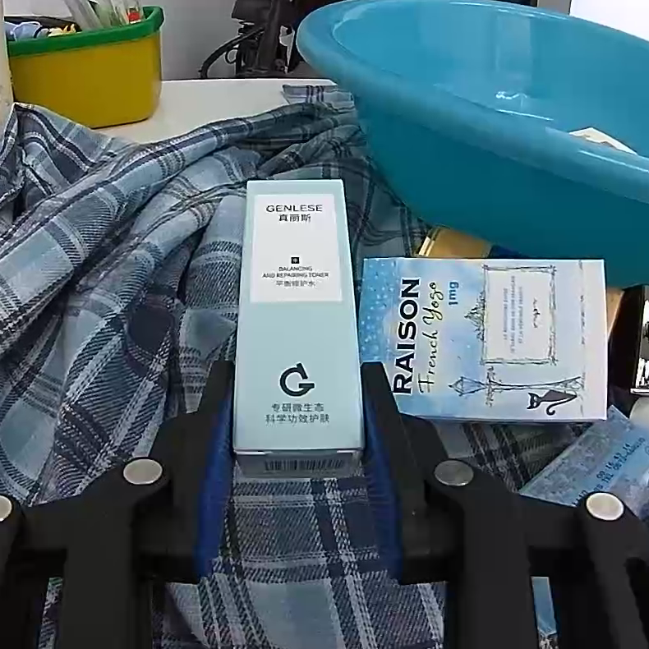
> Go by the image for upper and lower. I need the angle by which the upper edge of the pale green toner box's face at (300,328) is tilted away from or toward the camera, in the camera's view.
away by 29°
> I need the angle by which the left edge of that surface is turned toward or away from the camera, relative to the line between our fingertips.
away by 1°
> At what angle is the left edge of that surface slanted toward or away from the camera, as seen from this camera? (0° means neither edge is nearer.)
toward by 1°
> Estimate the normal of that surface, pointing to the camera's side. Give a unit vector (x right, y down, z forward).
(0.05, -0.49, -0.87)
